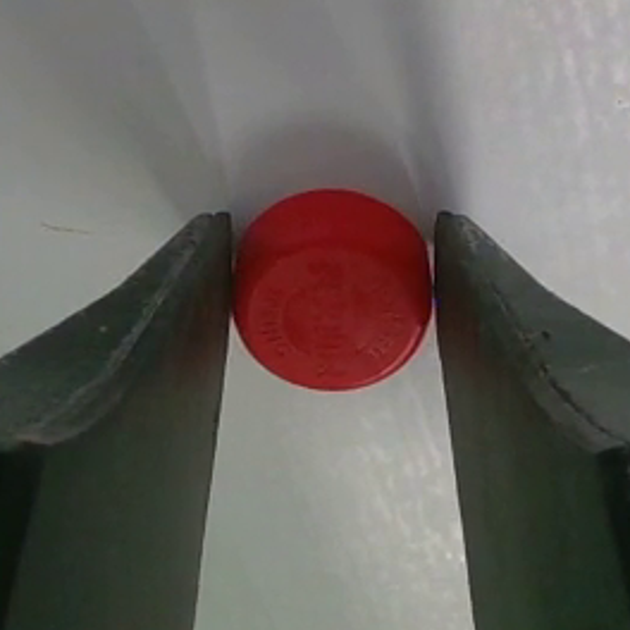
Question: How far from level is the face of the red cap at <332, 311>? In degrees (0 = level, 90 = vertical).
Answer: 1°

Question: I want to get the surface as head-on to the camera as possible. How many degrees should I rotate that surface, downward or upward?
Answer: turn it 33° up

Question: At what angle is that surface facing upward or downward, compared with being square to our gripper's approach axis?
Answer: 28° up

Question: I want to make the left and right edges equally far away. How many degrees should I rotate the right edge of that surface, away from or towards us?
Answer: turn it 1° away from us

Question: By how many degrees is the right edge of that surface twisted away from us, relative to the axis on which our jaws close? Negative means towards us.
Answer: 0

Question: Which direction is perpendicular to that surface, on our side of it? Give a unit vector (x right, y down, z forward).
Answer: [-0.03, 0.55, -0.83]

